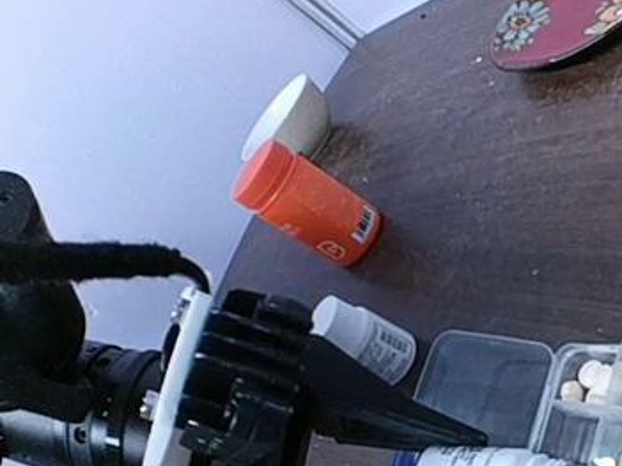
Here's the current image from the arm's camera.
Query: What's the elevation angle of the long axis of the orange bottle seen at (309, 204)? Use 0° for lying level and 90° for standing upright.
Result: 88 degrees.
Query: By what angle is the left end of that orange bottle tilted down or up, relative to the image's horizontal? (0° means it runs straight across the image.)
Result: 35 degrees up.
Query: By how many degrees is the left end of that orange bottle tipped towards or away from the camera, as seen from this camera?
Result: 19 degrees towards.
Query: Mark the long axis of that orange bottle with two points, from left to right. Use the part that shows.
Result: (248, 161) and (370, 248)
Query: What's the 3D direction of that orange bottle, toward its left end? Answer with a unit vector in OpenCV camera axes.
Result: [-0.78, -0.53, -0.34]
